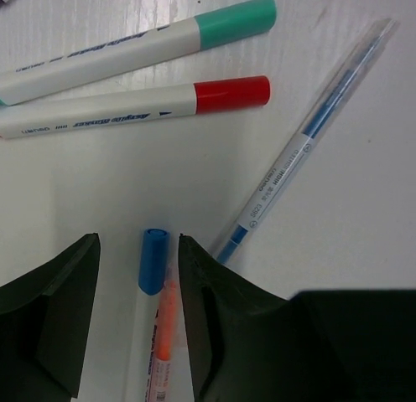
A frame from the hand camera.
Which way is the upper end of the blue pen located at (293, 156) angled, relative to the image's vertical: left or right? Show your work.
Ends: upper (390, 19); lower (218, 261)
Result: right
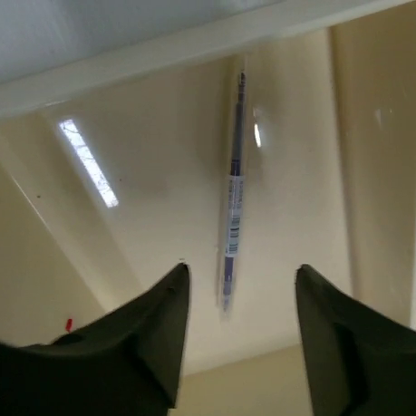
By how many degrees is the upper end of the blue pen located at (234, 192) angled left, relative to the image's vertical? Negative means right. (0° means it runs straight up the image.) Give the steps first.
Ends: upper (243, 67); lower (226, 312)
Result: -4
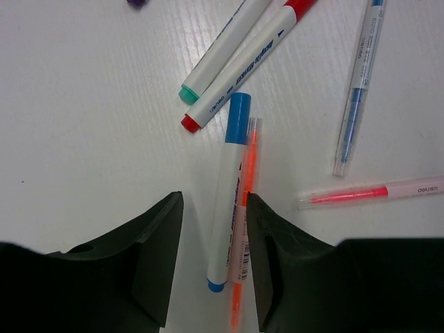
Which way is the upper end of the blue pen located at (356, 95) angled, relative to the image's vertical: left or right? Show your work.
Ends: upper (378, 0); lower (338, 175)
Result: right
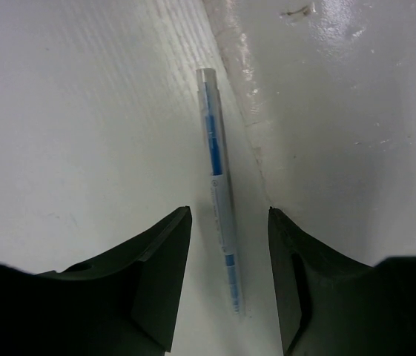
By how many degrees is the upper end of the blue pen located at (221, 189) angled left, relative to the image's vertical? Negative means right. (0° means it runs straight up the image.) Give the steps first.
Ends: upper (205, 68); lower (237, 313)
Result: 7
